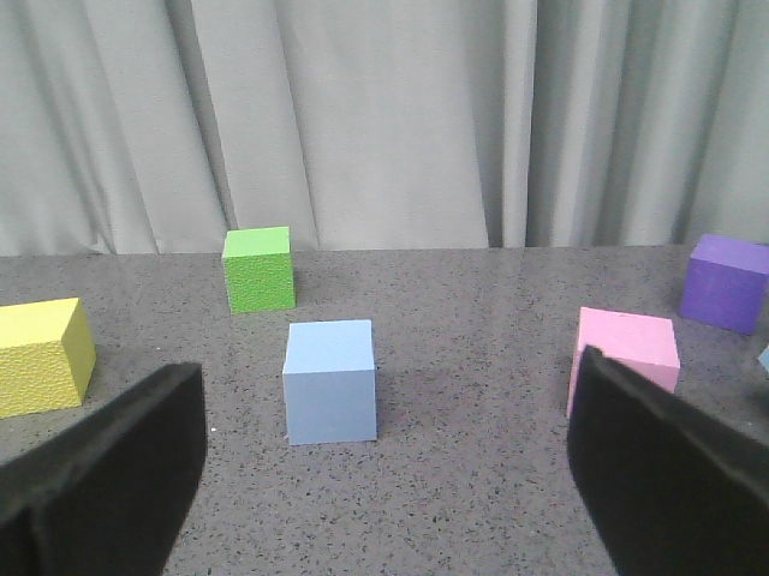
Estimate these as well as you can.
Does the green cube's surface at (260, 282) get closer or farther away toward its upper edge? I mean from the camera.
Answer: closer
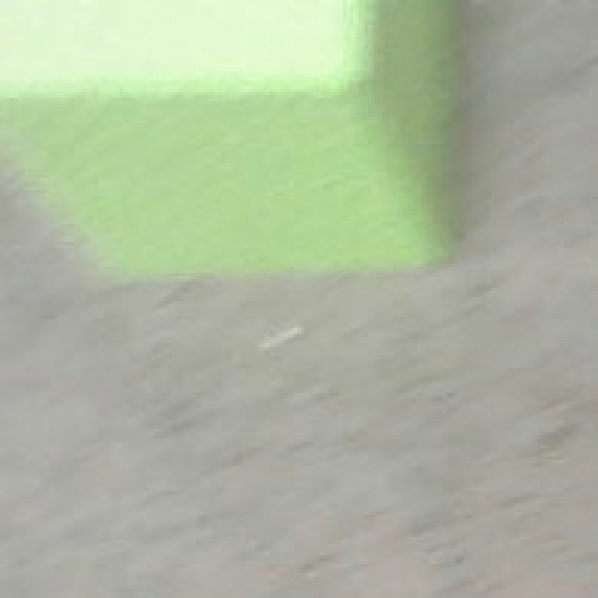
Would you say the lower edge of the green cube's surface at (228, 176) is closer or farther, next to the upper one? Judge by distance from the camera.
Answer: farther
